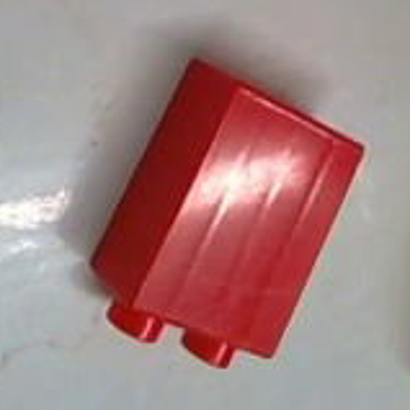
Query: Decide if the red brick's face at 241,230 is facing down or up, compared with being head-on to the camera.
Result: down
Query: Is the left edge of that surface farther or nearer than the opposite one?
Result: nearer
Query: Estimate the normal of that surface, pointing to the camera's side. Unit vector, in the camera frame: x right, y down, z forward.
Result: (0.49, 0.35, -0.80)
